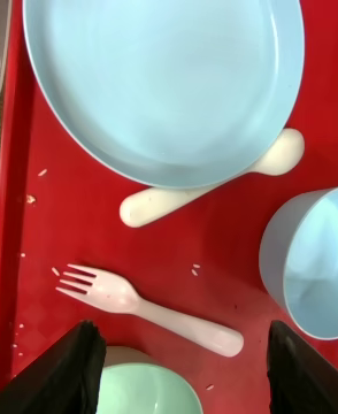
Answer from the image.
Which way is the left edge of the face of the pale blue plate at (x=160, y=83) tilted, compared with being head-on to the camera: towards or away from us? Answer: Towards
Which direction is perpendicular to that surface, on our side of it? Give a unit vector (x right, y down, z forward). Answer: (0.37, 0.15, -0.92)
